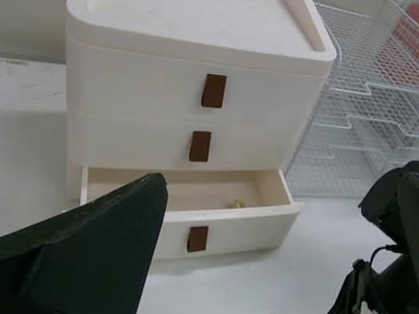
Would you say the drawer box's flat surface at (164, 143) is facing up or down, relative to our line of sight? down
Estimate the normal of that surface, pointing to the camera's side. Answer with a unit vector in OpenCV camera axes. (0.13, 0.71, -0.70)
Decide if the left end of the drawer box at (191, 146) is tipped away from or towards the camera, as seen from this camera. towards the camera
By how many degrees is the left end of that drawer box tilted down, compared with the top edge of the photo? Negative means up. -3
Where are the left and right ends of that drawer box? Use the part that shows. (65, 140) and (301, 152)
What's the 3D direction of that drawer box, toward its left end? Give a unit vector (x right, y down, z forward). (-0.97, -0.05, -0.25)
